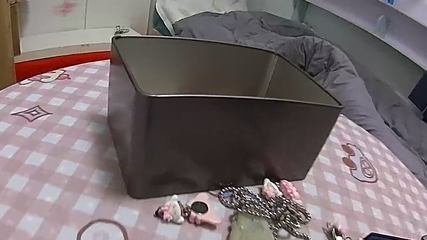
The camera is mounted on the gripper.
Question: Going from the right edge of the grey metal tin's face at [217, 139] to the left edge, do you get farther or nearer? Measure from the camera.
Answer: Nearer.

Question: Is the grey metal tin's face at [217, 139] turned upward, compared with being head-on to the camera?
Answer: No.

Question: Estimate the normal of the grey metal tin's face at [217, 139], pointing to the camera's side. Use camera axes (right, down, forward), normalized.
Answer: x=0.40, y=0.55, z=-0.73

